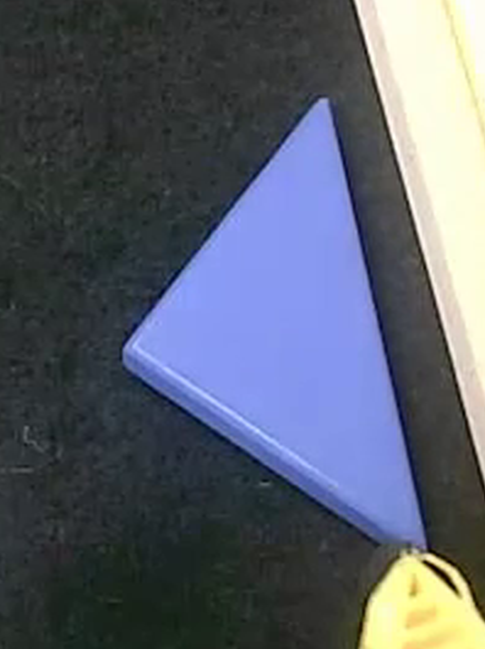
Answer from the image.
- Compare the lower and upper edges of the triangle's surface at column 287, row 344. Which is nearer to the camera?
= Lower.
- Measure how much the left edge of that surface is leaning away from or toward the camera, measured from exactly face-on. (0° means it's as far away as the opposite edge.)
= 7° toward.
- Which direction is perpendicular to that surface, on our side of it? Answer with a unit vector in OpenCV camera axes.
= (0.08, -0.36, -0.93)
